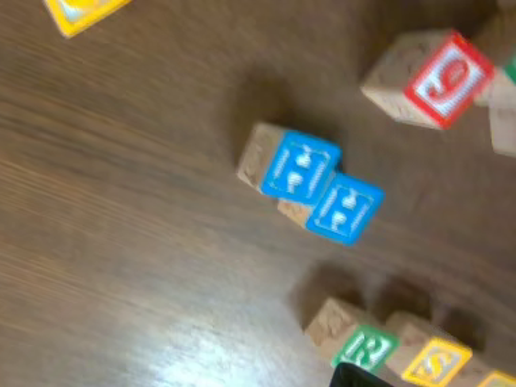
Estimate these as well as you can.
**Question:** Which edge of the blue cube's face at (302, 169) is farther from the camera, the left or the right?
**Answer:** the right edge

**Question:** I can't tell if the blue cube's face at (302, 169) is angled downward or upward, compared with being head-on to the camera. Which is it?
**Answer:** down

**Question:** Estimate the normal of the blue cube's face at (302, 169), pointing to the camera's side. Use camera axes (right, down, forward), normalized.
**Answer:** [0.40, 0.29, -0.87]

